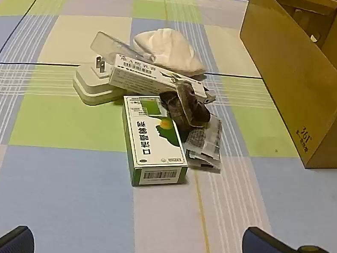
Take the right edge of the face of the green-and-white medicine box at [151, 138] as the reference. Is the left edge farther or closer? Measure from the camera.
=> closer
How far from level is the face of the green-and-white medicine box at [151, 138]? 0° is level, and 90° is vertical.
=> 1 degree
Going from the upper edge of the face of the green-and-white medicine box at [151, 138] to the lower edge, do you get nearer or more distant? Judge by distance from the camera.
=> nearer
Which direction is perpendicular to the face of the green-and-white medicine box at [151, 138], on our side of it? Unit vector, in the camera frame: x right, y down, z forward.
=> x=0.17, y=-0.72, z=-0.67
